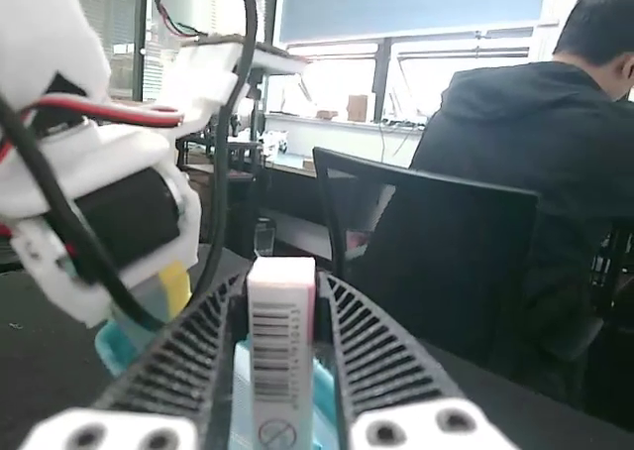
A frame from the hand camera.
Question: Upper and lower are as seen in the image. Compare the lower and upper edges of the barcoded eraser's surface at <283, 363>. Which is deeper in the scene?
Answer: Lower.

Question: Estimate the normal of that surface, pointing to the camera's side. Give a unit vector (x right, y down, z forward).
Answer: (-0.01, 0.29, -0.96)

